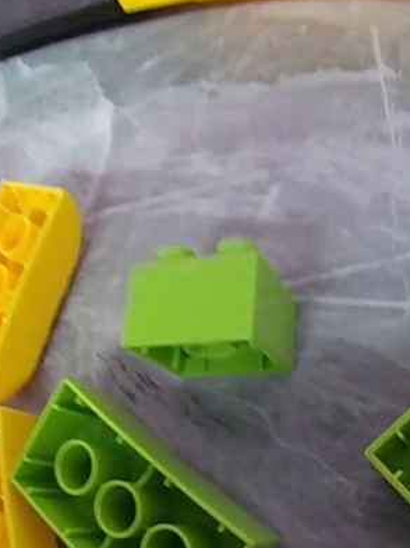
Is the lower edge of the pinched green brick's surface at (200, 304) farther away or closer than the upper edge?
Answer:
Closer
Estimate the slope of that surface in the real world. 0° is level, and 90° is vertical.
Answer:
0 degrees
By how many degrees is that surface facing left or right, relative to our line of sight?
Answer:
25 degrees left
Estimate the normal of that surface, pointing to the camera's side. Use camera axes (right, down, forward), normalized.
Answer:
(-0.40, -0.36, -0.84)
